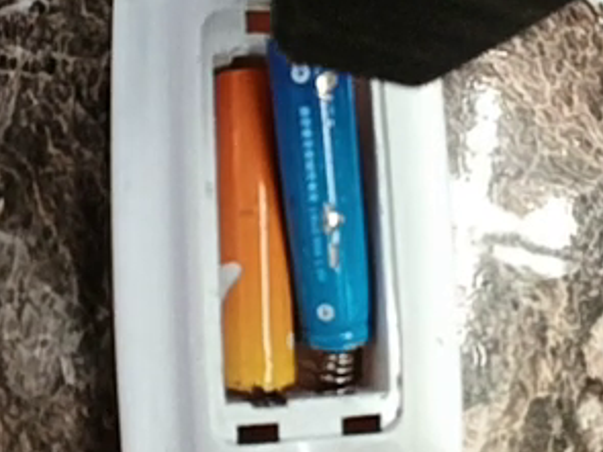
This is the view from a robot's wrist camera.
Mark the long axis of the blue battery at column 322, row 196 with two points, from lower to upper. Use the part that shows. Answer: column 334, row 352 and column 308, row 40
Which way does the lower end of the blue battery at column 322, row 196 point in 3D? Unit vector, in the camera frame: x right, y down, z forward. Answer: [0.08, 1.00, 0.05]
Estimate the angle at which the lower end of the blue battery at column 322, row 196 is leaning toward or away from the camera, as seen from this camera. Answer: 1 degree away from the camera
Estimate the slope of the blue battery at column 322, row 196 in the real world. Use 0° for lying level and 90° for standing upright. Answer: 9 degrees
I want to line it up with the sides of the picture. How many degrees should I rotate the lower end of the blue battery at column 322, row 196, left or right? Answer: Turn it 5 degrees left
